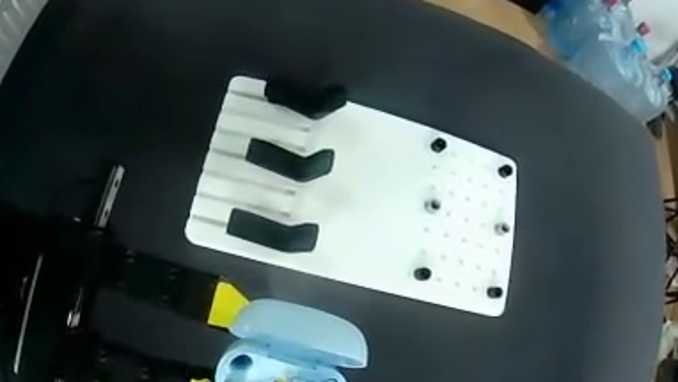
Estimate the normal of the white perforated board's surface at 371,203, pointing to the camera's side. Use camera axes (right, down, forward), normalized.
x=0.22, y=-0.27, z=-0.94
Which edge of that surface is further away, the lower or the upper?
The upper edge.
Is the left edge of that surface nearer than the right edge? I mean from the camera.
Yes.
